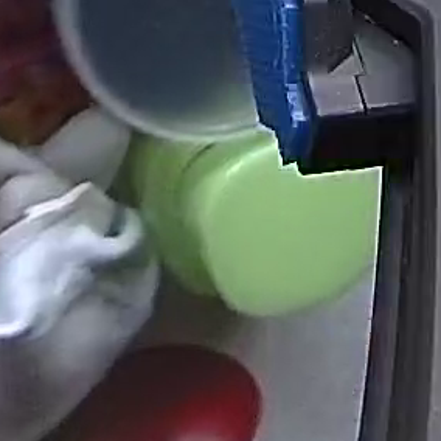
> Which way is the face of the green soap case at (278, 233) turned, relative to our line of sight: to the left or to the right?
Right.
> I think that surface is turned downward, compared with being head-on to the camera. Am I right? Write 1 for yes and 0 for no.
1
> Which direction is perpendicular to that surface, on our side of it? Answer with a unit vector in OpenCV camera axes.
[0.35, 0.31, -0.89]
